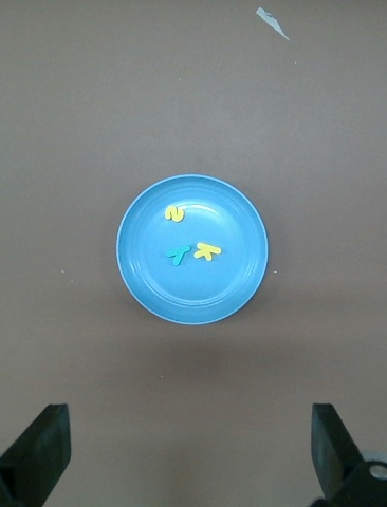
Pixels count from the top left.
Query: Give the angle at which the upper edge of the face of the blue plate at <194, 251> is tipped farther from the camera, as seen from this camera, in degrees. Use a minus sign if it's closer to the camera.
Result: -6
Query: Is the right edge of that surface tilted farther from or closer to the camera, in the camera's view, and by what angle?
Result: closer by 5 degrees
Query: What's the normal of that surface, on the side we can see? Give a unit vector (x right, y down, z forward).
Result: (-0.09, 0.11, -0.99)
